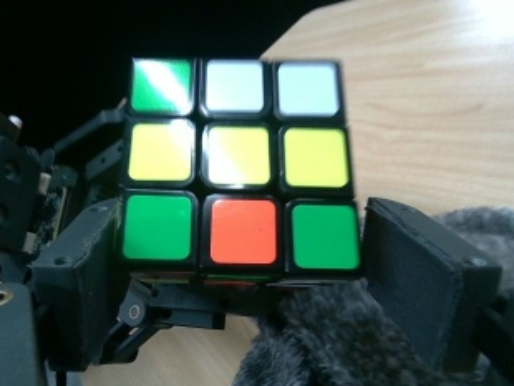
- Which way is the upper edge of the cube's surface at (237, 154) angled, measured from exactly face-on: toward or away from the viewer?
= away
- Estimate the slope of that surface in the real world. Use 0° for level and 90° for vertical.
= 46°
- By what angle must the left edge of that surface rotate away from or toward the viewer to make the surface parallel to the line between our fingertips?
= turn it 1° away from the viewer
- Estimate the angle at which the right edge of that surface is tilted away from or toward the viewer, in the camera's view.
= 5° away
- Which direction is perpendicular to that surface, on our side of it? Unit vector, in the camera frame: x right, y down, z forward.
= [0.13, -0.34, -0.93]
